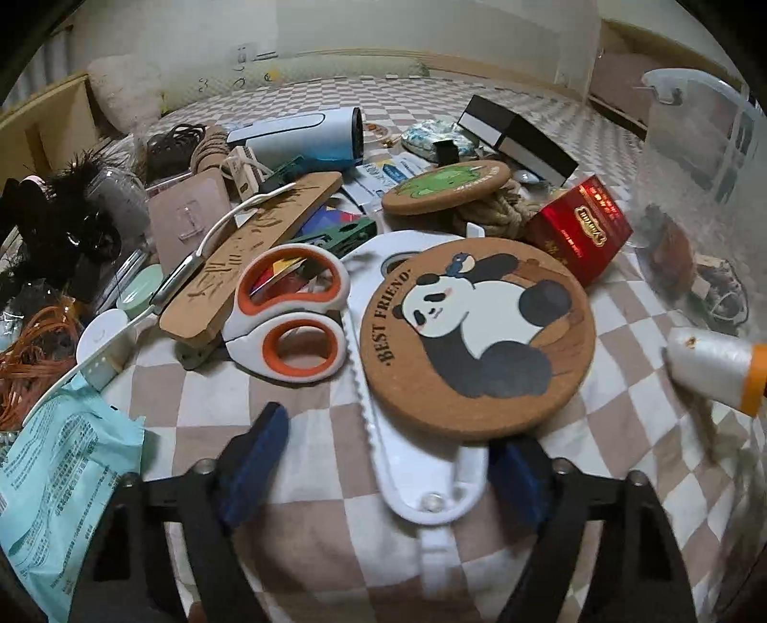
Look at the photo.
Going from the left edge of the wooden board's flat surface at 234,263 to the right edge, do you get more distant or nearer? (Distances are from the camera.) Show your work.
Normal (right, down, forward): [-0.09, -0.65, -0.75]
Result: nearer

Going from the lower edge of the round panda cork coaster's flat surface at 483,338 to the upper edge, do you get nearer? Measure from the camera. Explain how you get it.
Normal (right, down, forward): [-0.25, -0.62, -0.74]
Result: no

